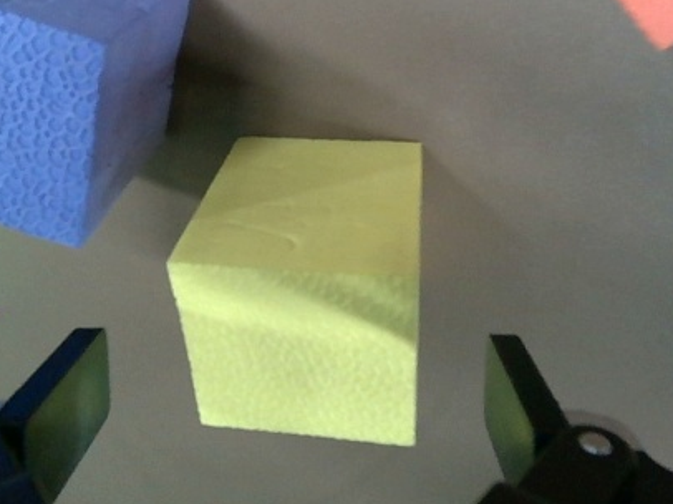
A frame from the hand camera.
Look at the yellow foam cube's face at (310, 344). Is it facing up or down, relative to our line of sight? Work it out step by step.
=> Normal (right, down, forward): [-0.14, 0.61, -0.78]
Result: Down
